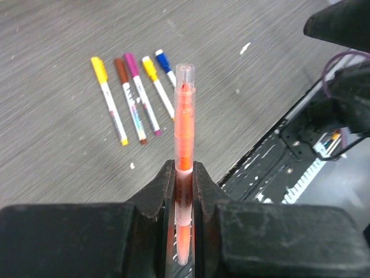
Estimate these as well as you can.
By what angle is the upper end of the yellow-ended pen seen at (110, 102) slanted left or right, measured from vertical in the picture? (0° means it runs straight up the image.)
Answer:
19 deg left.
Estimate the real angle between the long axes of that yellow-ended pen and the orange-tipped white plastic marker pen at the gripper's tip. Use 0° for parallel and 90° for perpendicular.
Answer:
38 deg.
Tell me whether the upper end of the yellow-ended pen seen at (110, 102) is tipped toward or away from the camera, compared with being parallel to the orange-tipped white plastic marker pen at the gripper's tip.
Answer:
Away from the camera.
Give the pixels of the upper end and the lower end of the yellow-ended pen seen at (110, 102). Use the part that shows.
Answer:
(94, 56) and (125, 144)
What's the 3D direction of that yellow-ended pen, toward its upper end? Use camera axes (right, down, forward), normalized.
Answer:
(-0.34, -0.94, 0.02)
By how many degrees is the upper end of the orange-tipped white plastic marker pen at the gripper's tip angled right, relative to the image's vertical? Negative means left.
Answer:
1
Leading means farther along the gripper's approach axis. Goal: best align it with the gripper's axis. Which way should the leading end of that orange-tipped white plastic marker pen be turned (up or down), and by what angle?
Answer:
Turn it 71 deg down.
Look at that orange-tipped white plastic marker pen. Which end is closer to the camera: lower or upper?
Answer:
The upper end.
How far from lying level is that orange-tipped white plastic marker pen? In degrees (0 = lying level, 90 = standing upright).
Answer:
37 deg.
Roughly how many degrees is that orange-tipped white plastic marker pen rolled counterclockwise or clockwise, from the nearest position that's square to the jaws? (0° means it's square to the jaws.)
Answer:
0 deg.
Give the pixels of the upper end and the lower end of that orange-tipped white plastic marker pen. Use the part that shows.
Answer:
(184, 64) and (182, 264)
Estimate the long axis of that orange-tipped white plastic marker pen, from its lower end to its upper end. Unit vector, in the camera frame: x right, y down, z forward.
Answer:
(0.01, -0.85, -0.52)
